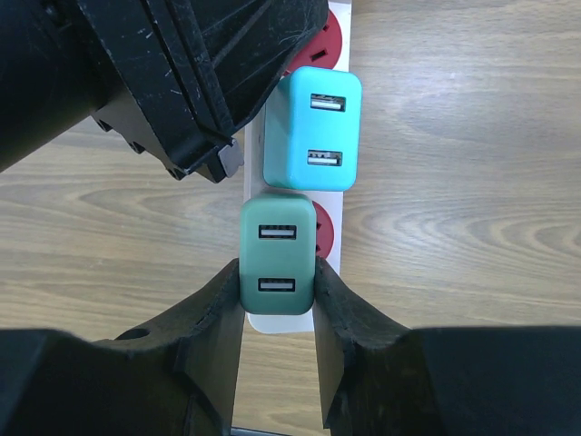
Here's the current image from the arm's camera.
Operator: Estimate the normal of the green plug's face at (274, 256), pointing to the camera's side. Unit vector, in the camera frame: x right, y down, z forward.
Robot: [0.07, 0.11, -0.99]
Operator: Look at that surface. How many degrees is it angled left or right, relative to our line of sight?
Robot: 1 degree right.
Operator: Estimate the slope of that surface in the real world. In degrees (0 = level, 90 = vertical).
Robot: 14 degrees.
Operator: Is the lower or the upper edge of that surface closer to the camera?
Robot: Upper.
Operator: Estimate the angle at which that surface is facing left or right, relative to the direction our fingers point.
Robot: 6 degrees right.
